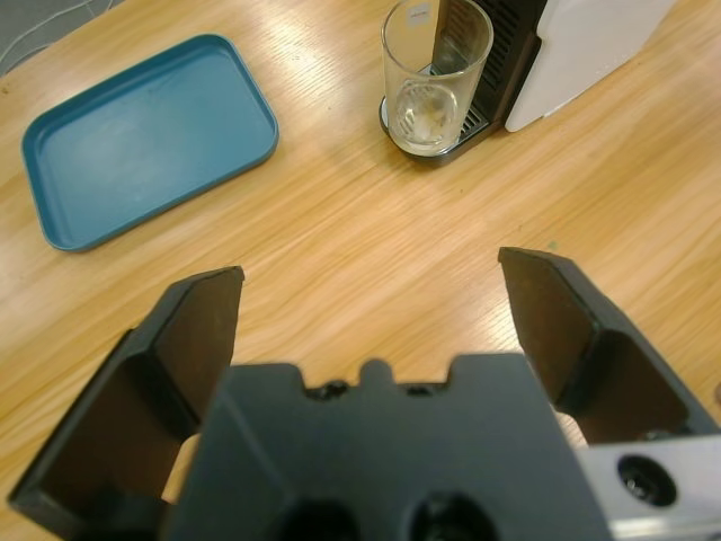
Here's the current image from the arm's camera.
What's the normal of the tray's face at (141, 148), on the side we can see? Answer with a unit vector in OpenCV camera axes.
(-0.06, -0.28, -0.96)

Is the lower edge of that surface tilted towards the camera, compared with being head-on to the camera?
yep

